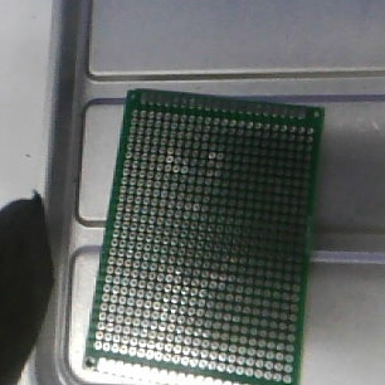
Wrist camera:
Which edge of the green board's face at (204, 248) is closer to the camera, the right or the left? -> Right
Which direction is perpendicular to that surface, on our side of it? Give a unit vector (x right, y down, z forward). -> (-0.23, -0.02, -0.97)
